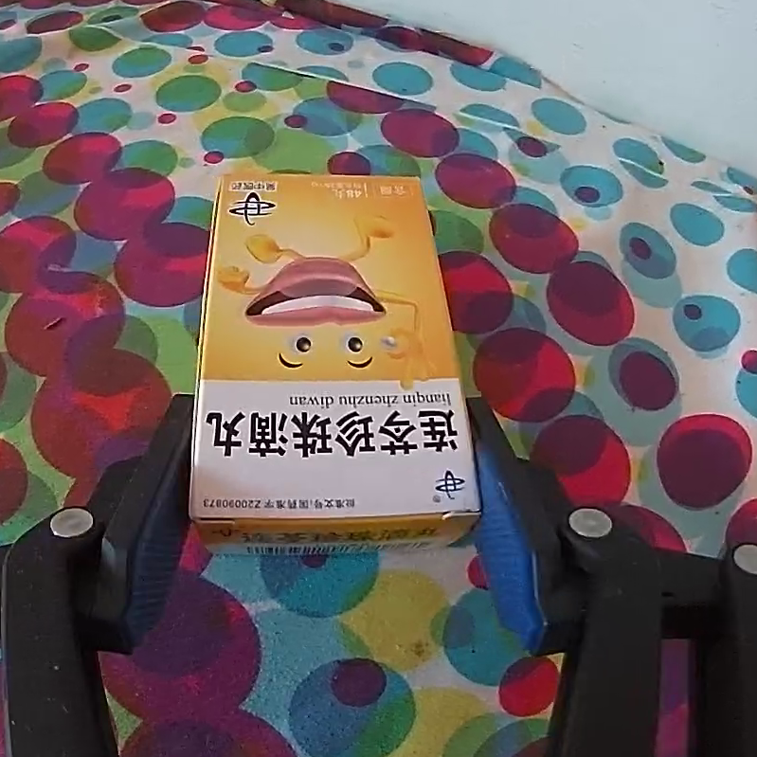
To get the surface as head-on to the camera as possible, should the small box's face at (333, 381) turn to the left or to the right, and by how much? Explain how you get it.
Normal (right, down, forward): x=0.14, y=-0.47, z=-0.87
Result: turn it to the left by 5 degrees

